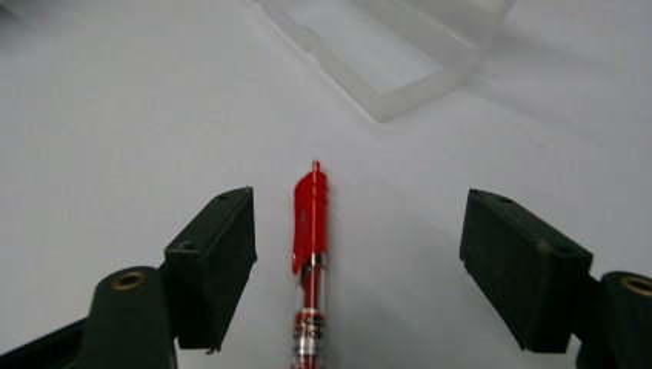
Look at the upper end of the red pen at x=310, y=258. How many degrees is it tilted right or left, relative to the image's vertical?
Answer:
1° right
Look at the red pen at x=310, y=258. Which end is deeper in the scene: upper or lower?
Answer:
Upper
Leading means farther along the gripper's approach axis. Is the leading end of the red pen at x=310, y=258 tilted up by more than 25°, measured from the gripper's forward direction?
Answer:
Yes
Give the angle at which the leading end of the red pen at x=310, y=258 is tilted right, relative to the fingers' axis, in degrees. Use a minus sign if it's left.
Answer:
0
